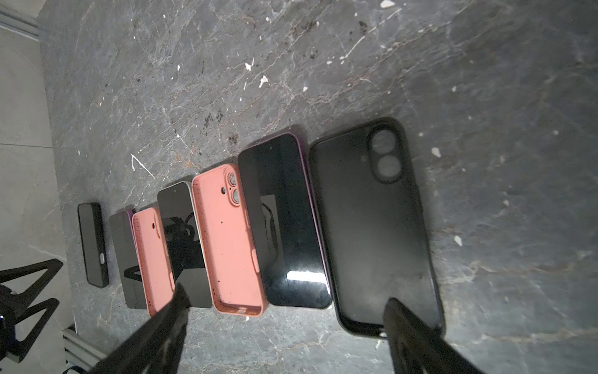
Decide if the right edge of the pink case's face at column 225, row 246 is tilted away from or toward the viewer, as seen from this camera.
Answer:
Toward the viewer.
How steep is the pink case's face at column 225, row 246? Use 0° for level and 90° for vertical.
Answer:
1 deg.
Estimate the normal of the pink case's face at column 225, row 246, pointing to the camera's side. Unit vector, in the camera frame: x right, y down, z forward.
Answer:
x=-0.41, y=0.05, z=-0.91
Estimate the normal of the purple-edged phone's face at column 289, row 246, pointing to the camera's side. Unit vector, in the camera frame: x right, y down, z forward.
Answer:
x=-0.42, y=0.07, z=-0.90
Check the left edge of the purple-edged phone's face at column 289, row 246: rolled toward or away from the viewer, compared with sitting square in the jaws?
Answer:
Away from the viewer.
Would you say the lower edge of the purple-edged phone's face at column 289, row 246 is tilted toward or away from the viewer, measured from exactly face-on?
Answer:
Away from the viewer.
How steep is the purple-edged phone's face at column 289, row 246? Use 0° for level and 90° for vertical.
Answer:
1 deg.
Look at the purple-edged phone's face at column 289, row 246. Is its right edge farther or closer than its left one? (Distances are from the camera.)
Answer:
Closer.
